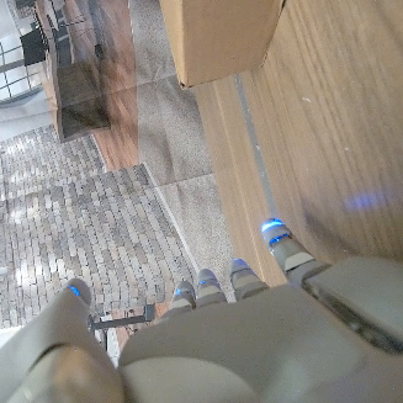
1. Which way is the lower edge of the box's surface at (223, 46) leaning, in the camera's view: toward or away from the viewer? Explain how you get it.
Normal (right, down, forward): x=0.22, y=0.93, z=-0.28
Result: away
